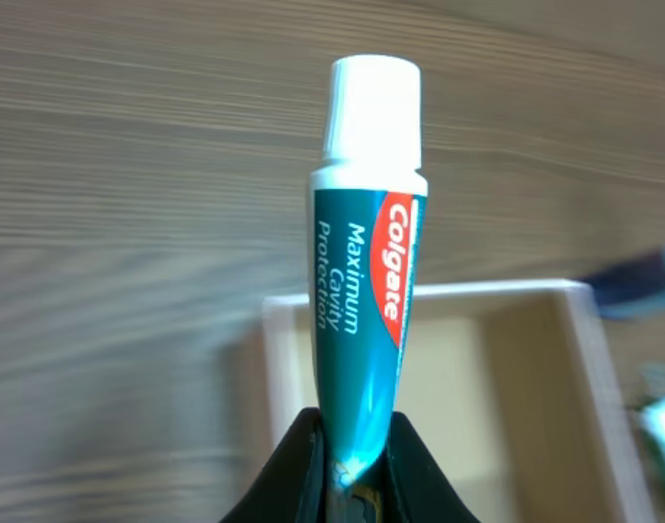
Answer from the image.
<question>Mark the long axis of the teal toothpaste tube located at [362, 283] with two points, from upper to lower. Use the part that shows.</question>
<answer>[374, 55] and [348, 520]</answer>
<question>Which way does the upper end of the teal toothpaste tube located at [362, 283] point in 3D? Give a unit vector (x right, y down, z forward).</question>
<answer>x=0.05, y=-1.00, z=-0.03</answer>
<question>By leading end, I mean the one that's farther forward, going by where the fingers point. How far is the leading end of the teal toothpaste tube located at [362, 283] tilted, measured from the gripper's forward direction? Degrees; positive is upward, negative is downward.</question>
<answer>66</answer>
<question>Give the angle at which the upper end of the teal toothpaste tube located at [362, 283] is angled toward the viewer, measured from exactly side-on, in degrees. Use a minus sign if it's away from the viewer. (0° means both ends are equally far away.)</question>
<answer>5</answer>
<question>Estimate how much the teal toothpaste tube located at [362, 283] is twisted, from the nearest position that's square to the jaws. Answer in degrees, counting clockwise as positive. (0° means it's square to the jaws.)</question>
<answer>3</answer>
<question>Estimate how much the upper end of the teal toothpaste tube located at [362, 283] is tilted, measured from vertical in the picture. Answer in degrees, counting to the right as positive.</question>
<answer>3</answer>
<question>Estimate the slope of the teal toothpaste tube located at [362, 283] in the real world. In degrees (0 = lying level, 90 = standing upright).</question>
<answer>20°</answer>
